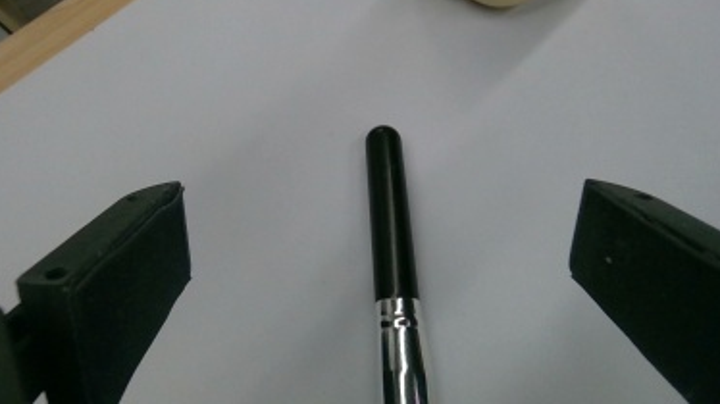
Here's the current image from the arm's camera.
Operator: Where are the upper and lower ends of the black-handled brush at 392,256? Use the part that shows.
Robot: 380,125 and 406,403
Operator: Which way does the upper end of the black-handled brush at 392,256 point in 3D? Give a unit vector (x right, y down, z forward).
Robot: x=-0.05, y=-0.90, z=0.43
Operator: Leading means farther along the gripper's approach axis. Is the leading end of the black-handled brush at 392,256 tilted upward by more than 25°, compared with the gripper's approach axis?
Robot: Yes.
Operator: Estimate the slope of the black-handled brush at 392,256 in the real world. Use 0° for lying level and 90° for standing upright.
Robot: 1°.
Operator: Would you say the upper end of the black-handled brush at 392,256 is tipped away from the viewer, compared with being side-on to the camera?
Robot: Yes.
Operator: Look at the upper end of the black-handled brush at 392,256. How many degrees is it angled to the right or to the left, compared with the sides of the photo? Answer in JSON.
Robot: {"direction": "left", "degrees": 5}
